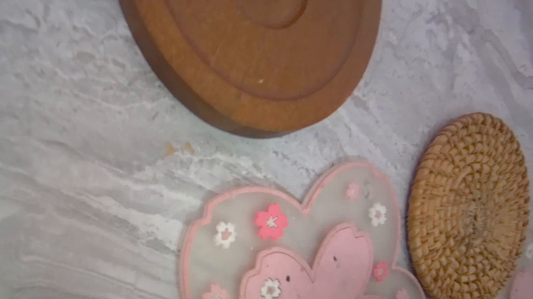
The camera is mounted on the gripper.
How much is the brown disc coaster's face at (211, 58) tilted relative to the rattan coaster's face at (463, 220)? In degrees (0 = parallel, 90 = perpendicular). 7 degrees.
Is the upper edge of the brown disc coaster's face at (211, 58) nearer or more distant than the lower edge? More distant.
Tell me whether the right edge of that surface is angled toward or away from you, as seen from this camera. Away from me.
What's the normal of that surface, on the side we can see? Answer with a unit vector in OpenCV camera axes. (0.61, -0.26, -0.75)
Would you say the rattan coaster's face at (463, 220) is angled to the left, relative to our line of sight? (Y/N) N
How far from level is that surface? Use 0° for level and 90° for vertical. 2 degrees.
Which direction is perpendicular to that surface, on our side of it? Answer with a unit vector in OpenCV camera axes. (0.57, -0.16, -0.80)
